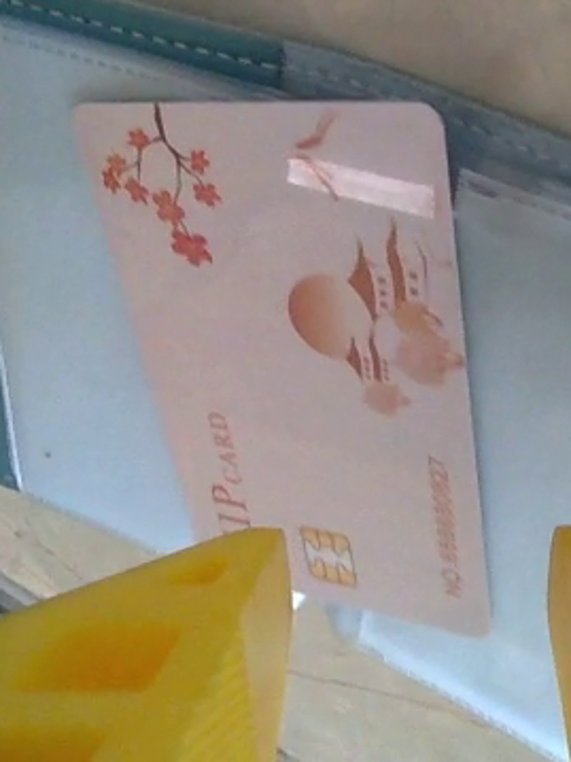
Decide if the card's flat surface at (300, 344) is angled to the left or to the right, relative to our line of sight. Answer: Left.
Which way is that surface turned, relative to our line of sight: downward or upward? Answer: Down.
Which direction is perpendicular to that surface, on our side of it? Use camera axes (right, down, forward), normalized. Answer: [-0.46, 0.55, -0.69]
